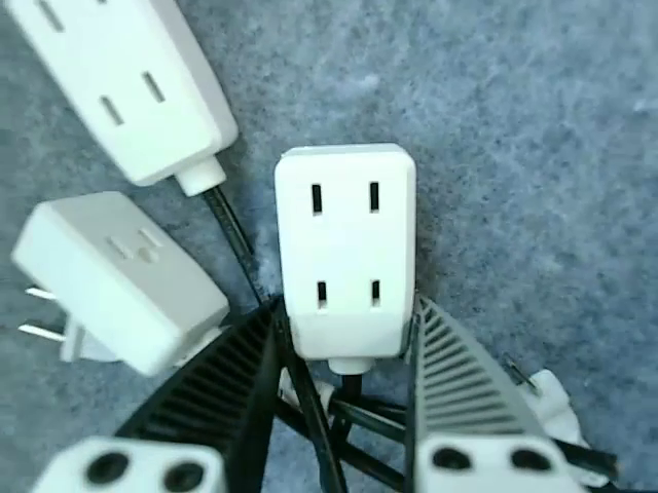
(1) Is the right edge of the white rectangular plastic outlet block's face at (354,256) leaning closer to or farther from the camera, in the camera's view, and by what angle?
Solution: Closer to the camera by 1°.
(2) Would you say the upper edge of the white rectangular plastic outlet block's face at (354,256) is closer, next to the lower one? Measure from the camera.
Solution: Yes.
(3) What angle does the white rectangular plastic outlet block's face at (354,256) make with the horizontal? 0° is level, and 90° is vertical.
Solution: 4°.
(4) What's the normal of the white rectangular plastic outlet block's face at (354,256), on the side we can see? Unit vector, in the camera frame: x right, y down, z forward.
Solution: [-0.06, 0.35, -0.93]
